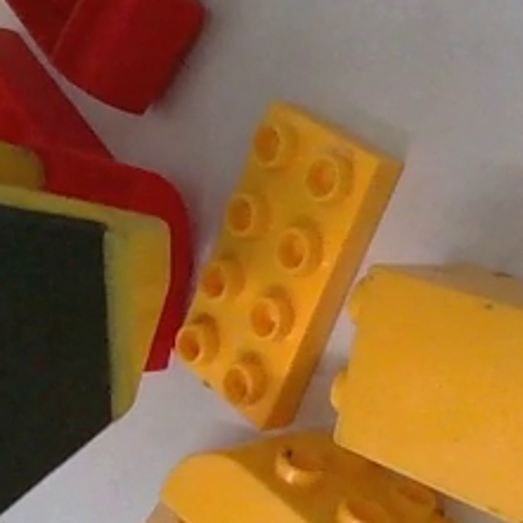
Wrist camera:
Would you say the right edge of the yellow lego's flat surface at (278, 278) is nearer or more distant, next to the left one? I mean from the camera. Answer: Nearer
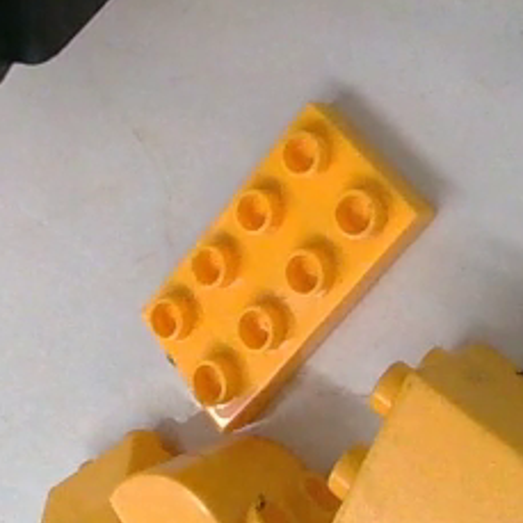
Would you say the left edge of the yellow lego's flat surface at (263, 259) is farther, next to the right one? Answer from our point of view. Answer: Yes
